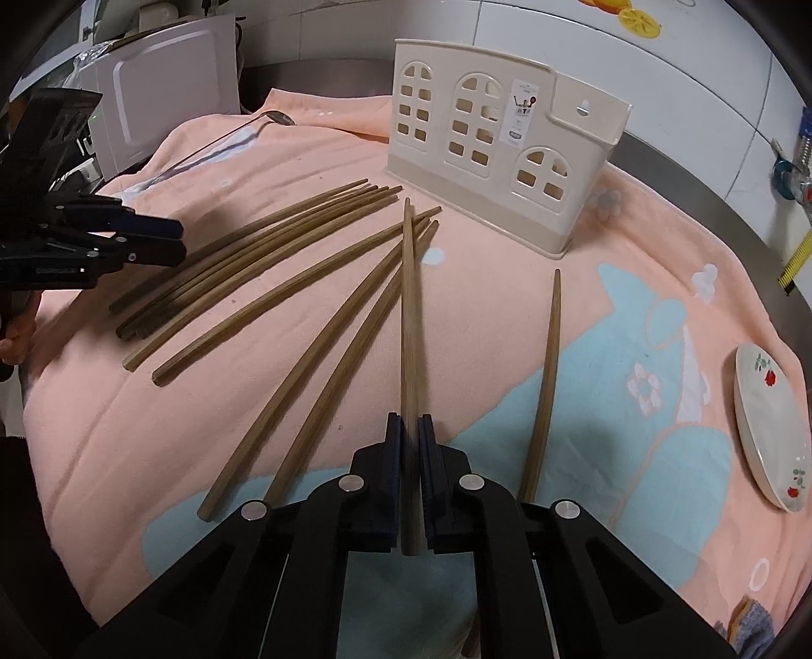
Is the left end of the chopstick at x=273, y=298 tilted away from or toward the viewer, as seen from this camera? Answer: Toward.
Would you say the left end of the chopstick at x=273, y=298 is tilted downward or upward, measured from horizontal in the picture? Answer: Down.
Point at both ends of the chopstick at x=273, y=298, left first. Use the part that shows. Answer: x=154, y=382 and x=402, y=227
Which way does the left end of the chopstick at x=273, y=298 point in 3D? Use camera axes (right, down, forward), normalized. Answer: (-0.68, 0.53, -0.51)
